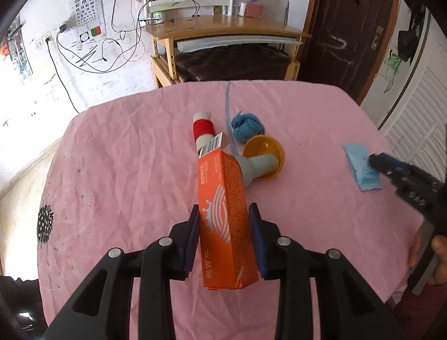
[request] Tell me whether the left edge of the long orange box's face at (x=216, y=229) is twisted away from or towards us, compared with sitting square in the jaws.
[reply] Away
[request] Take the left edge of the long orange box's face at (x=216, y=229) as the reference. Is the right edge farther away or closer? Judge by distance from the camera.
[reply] Closer
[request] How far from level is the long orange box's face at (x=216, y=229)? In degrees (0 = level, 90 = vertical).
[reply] 39 deg
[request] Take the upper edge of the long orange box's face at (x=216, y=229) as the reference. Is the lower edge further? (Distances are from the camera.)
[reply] No
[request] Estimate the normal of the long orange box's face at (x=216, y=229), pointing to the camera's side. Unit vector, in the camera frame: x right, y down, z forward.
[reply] x=-0.59, y=-0.38, z=-0.72
